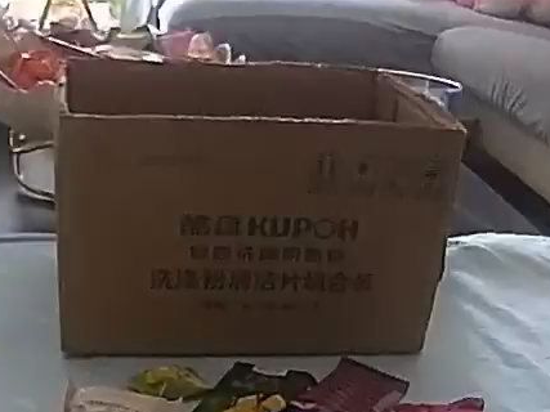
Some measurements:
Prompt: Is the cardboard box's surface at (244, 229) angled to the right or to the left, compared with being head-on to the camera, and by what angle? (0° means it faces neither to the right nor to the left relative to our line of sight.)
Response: 10° right

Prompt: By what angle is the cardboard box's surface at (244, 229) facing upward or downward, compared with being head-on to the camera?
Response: 25° down

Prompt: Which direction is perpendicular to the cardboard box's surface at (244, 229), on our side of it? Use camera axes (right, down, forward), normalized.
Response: x=0.19, y=0.39, z=-0.90

